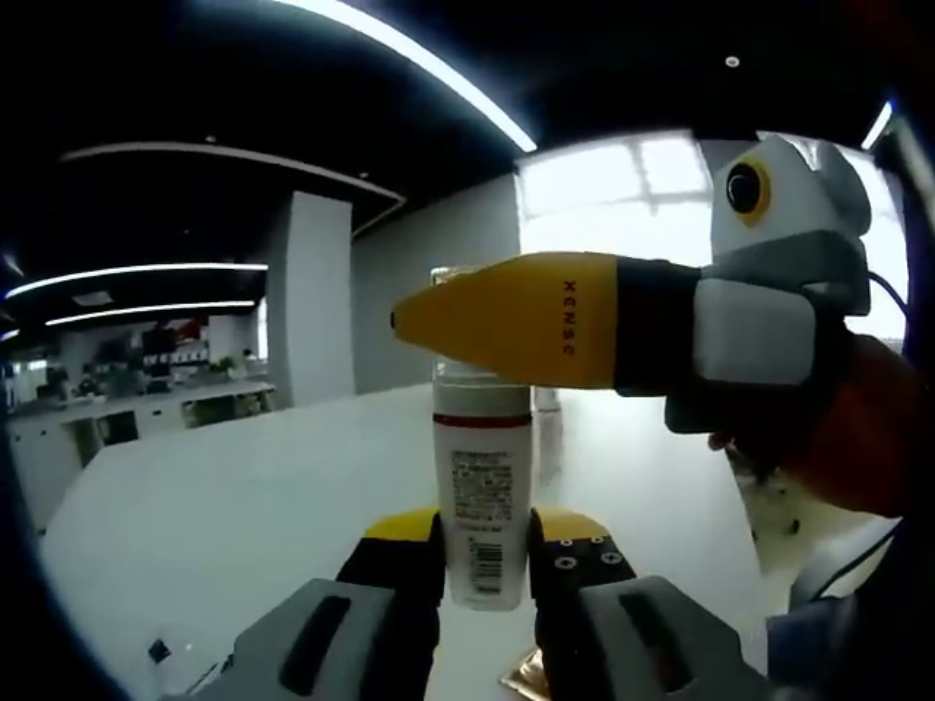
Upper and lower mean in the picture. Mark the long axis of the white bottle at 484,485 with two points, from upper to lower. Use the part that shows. 483,358 and 485,610
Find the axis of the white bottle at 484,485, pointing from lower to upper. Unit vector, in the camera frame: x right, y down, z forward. (-0.01, -1.00, -0.05)
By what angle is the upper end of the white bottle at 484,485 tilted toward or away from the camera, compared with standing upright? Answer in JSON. {"direction": "toward", "degrees": 2}
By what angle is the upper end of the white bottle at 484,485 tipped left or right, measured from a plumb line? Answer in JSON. {"direction": "right", "degrees": 3}
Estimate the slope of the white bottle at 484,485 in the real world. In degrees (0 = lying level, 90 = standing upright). 86°.
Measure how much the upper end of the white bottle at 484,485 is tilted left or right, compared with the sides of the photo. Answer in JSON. {"direction": "none", "degrees": 0}
